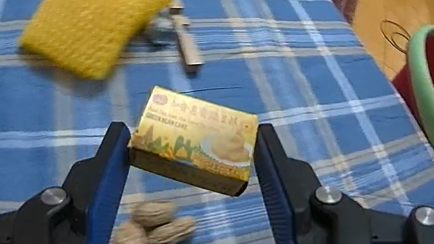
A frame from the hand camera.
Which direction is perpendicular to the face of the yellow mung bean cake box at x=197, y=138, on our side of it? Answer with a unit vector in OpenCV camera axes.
x=0.18, y=-0.46, z=-0.87
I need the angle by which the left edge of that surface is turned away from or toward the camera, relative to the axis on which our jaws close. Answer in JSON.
{"direction": "toward", "degrees": 7}
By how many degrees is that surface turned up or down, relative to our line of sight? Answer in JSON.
{"direction": "up", "degrees": 25}
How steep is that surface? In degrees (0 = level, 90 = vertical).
6°
